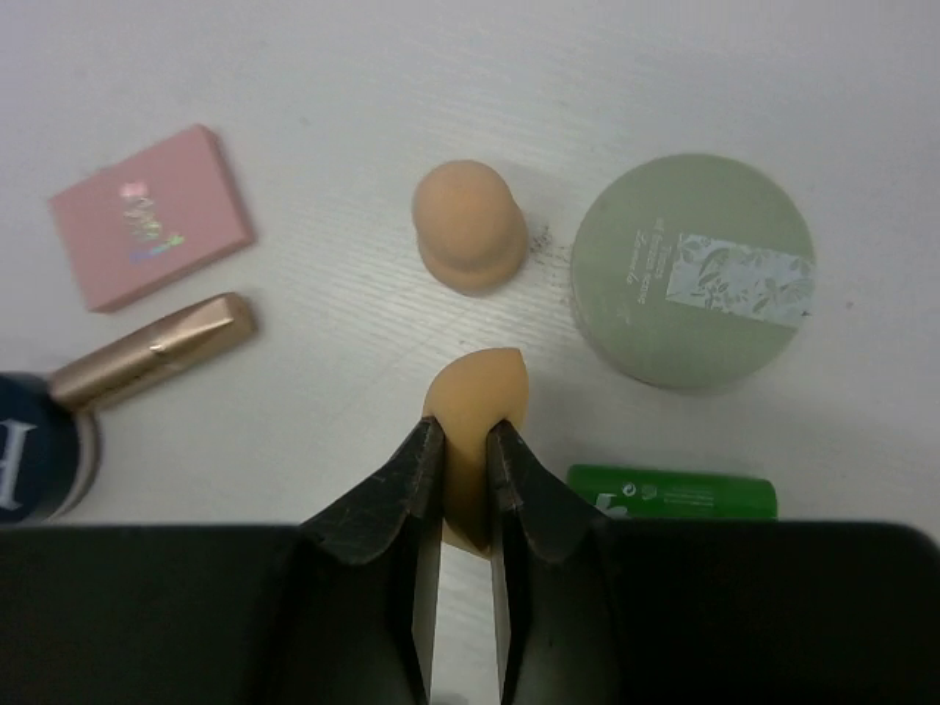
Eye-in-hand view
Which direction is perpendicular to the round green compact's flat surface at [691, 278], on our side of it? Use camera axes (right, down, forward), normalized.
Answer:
x=-0.13, y=-0.02, z=-0.99
